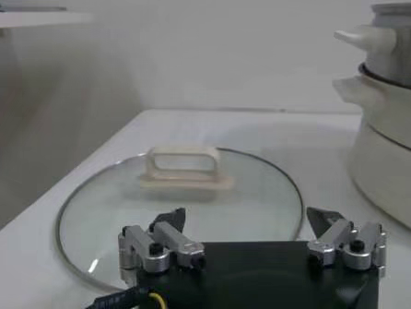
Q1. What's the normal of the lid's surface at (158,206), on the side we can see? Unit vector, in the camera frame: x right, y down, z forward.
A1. [-0.03, -0.89, -0.45]

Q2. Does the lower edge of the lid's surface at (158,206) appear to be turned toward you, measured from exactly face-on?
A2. yes

